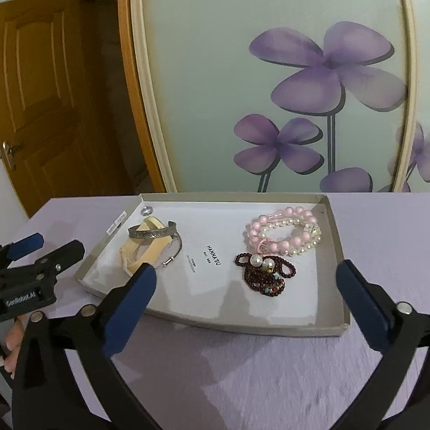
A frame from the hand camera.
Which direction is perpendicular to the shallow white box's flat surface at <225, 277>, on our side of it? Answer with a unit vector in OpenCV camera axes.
x=-0.19, y=-0.78, z=-0.60
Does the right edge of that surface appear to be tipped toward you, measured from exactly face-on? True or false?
True
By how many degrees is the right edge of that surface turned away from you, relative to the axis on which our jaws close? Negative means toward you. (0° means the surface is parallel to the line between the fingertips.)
-6
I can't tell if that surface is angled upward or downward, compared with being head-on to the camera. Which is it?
Up
